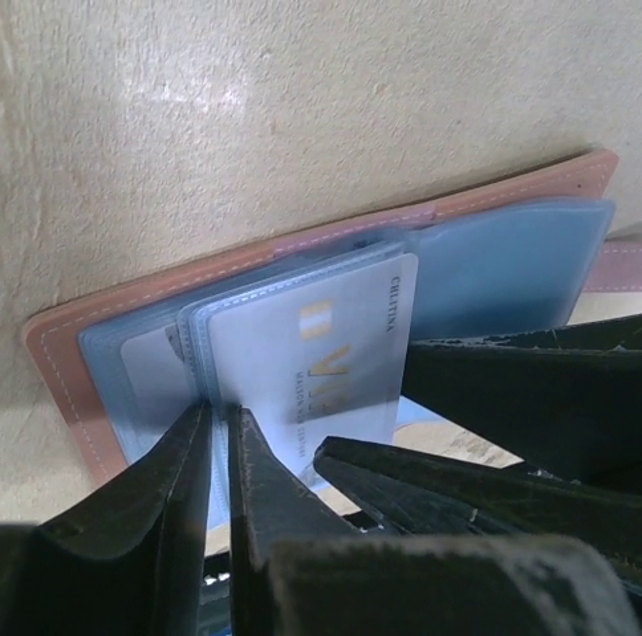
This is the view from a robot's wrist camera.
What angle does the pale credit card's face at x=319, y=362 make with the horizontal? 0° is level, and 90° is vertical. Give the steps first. Normal (right, down, forward): [0.44, 0.58, -0.68]
Up: [0.46, 0.64, -0.62]
Result: 5°
